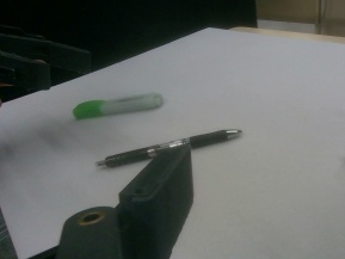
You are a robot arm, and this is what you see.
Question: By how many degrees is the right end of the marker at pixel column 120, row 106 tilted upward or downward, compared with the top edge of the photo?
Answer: Upward by 8 degrees

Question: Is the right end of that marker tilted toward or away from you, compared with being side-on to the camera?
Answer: Toward me

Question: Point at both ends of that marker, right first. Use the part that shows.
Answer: column 163, row 100 and column 72, row 112

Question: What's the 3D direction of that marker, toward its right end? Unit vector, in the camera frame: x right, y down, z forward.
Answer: [0.94, -0.13, -0.31]

